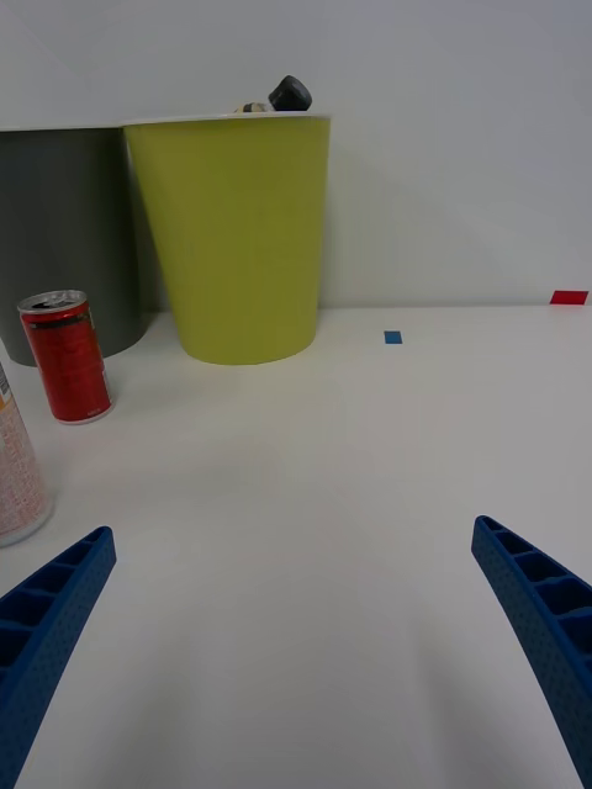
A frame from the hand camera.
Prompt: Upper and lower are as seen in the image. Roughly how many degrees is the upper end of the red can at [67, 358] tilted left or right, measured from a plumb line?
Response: 4° left

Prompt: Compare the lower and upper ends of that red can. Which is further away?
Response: The lower end

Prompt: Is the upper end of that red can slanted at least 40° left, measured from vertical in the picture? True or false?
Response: False

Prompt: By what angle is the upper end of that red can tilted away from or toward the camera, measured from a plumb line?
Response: 0°

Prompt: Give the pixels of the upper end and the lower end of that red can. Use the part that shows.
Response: [43, 293] and [90, 421]

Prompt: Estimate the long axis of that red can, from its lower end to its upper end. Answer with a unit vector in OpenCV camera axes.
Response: x=-0.09, y=-0.85, z=-0.52

